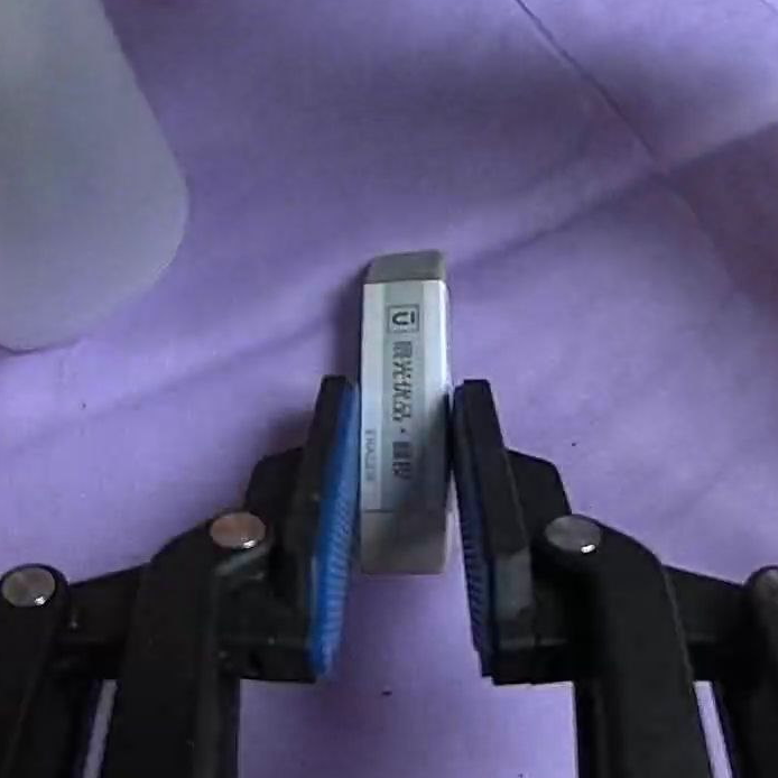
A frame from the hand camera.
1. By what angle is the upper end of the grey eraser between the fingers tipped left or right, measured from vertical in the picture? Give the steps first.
Ends: upper [404, 252]; lower [407, 575]
Result: left by 1°
